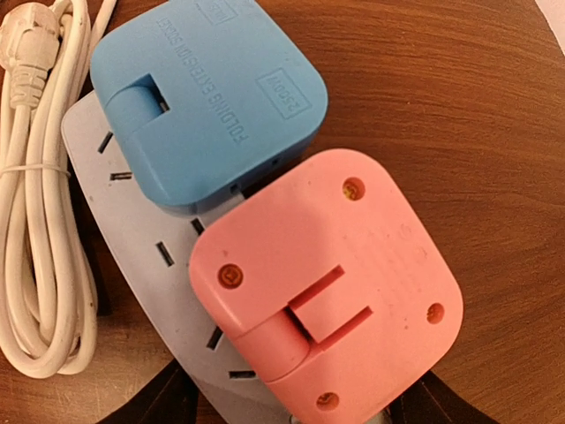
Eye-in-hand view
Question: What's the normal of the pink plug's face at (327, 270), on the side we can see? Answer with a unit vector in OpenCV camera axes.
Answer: [0.10, -0.16, -0.98]

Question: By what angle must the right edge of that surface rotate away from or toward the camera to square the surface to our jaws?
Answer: Turn it toward the camera by 7 deg

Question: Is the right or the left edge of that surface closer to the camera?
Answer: Left

